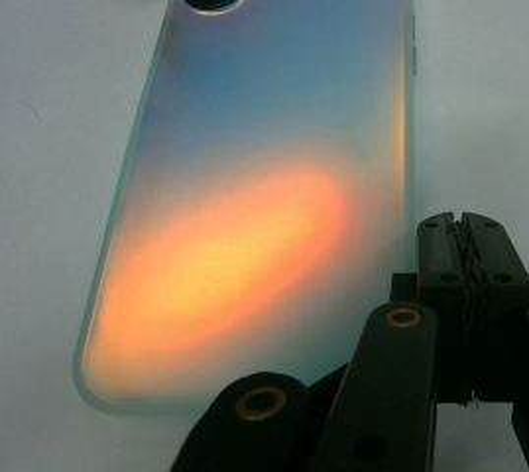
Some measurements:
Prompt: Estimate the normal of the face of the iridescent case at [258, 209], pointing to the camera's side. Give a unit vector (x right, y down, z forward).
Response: [-0.28, -0.34, -0.90]

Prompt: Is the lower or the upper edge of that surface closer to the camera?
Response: lower

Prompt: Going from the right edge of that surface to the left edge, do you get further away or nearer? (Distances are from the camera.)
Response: further away

